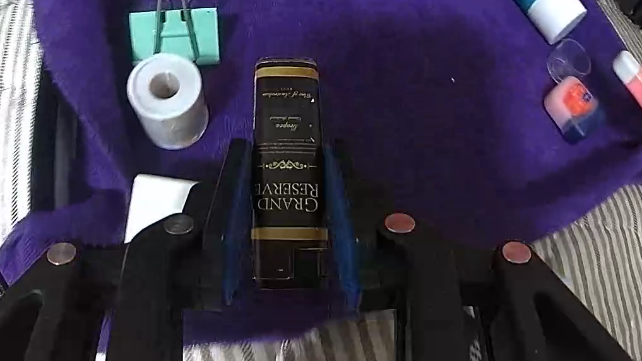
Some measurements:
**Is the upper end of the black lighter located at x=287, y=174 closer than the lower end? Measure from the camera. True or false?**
false

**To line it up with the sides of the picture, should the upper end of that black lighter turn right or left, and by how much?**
turn it right by 2°

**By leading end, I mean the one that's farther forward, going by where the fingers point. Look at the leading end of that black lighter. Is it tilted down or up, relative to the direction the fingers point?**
up

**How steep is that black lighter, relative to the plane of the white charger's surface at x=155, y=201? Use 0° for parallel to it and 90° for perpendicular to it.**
4°

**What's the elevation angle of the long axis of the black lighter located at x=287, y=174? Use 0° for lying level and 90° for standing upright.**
3°

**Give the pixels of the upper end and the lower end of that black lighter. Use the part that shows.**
x=283, y=57 and x=293, y=289

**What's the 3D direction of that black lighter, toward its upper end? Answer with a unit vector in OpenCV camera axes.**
[-0.07, -0.98, 0.18]

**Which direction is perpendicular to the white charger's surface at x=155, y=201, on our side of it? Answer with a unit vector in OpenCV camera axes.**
[0.16, -0.25, -0.95]

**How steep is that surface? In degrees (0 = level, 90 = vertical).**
1°

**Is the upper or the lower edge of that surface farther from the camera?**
upper

